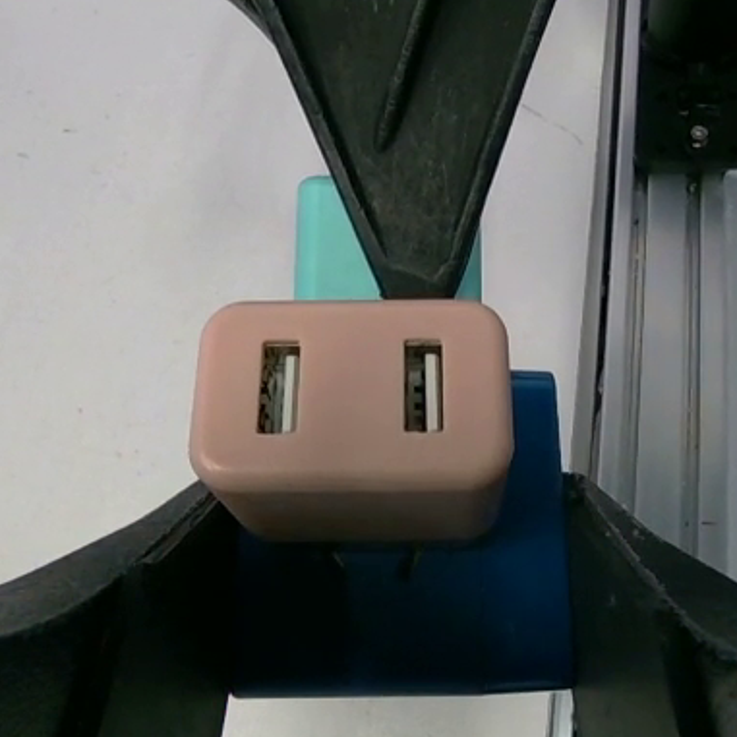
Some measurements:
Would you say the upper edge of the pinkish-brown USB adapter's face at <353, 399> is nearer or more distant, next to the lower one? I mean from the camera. more distant
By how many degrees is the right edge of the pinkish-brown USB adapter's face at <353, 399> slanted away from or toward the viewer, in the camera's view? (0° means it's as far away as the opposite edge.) 5° toward
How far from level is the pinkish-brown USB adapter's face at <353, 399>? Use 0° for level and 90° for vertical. 13°
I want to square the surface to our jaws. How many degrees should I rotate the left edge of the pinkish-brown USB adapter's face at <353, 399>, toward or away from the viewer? turn it 2° away from the viewer
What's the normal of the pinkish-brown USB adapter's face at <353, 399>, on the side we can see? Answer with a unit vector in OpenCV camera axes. x=-0.06, y=-0.32, z=-0.95
